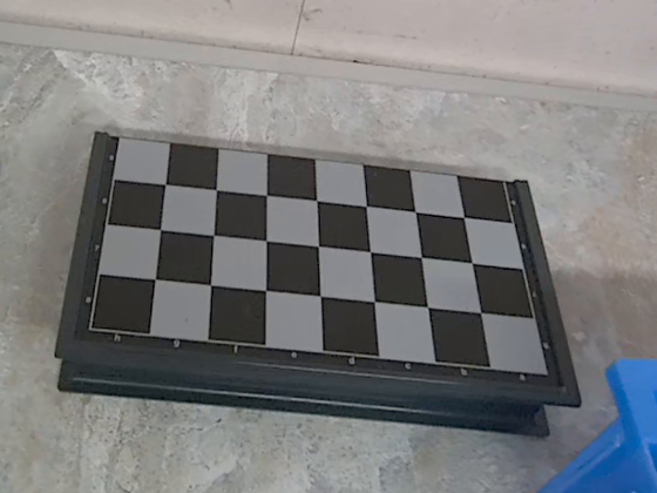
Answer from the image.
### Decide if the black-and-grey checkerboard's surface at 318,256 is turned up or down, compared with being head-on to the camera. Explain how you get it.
Normal (right, down, forward): x=0.19, y=-0.53, z=-0.82
Result: Up

